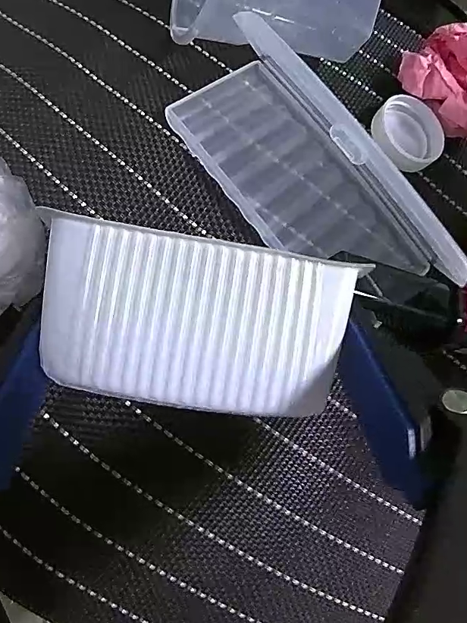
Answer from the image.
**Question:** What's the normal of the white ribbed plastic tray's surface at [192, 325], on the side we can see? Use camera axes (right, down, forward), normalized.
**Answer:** x=0.14, y=0.11, z=-0.98

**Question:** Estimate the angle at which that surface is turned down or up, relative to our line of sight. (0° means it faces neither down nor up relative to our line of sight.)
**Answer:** 8 deg down

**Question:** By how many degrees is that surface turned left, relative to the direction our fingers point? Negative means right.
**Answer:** -3

